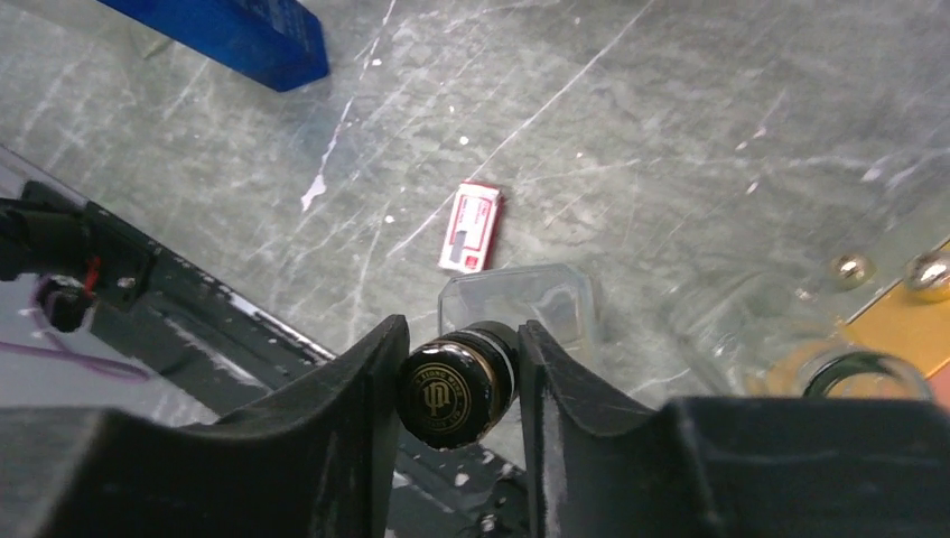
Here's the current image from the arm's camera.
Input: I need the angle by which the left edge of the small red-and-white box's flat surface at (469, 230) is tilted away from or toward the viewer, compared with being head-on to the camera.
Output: 17° away.
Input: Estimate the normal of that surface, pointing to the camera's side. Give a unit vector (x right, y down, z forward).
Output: [-0.28, 0.00, -0.96]
